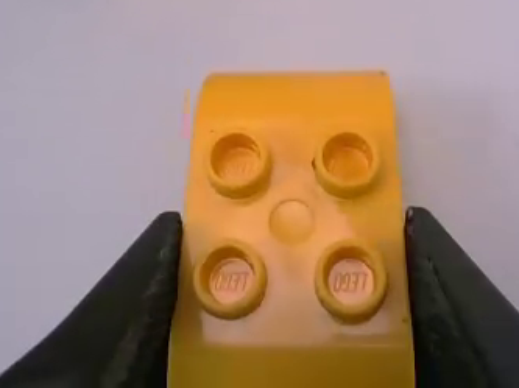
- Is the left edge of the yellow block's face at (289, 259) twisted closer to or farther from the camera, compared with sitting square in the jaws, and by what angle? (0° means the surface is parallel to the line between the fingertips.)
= 5 degrees farther from the camera.
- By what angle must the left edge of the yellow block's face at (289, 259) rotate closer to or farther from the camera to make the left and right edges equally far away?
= Turn it 6 degrees closer to the camera.
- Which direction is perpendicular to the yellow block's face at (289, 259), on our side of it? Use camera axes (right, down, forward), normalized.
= [-0.14, -0.23, -0.96]
